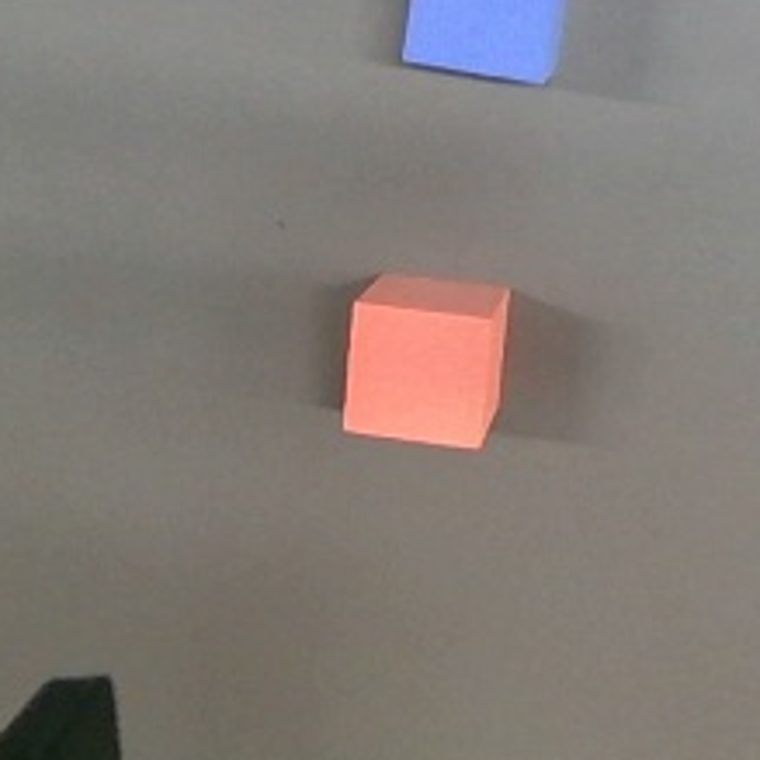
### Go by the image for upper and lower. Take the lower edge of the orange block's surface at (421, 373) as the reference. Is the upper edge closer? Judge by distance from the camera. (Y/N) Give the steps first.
Normal (right, down, forward): [-0.21, 0.31, -0.93]
Result: Y

